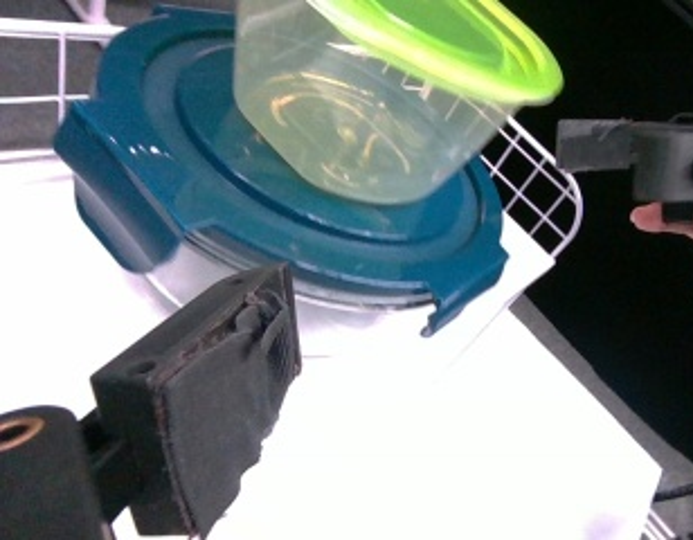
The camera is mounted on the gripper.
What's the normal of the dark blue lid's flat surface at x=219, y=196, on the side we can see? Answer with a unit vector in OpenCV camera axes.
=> (0.37, -0.62, -0.70)
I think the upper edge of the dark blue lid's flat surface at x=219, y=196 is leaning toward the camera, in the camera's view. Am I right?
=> nope
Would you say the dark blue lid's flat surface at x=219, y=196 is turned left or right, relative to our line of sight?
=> right
